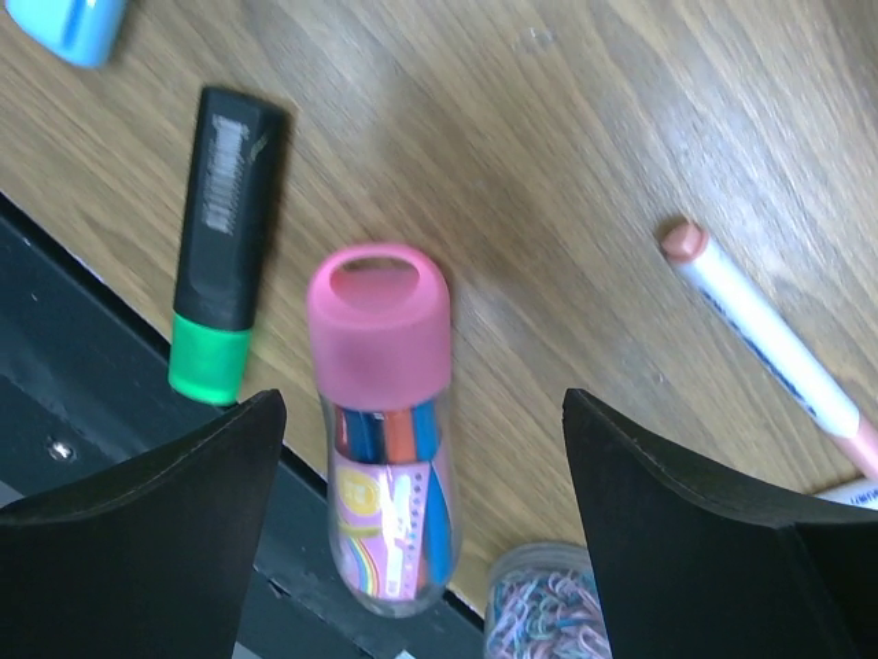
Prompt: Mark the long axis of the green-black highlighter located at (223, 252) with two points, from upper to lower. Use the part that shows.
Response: (245, 94) and (203, 403)

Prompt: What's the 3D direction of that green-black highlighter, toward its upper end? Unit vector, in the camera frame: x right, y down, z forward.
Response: x=0.30, y=-0.84, z=-0.45

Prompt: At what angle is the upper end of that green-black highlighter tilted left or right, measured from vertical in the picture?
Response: right by 8 degrees

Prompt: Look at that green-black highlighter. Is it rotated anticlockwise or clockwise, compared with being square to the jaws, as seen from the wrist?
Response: clockwise

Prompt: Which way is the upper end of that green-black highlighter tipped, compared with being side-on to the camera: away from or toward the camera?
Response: toward the camera

